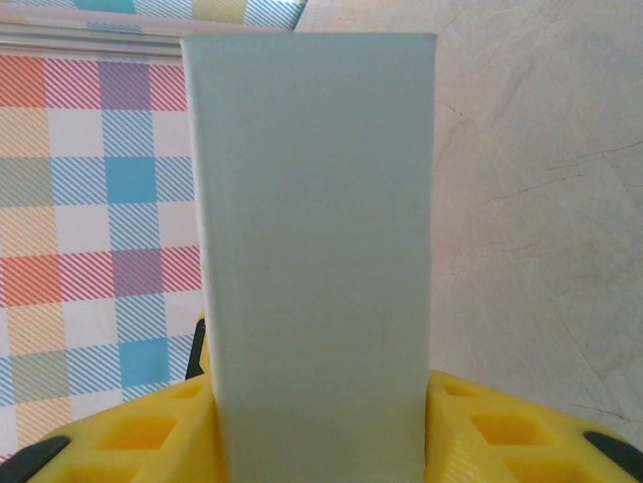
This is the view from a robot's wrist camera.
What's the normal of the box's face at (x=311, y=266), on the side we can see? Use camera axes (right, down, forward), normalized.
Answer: x=0.03, y=0.18, z=-0.98
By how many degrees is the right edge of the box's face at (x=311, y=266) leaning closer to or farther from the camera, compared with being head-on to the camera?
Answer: Farther from the camera by 1 degree
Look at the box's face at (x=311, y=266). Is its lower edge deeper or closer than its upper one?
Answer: Deeper
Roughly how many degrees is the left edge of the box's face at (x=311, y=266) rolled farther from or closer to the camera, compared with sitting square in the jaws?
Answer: Closer to the camera by 2 degrees
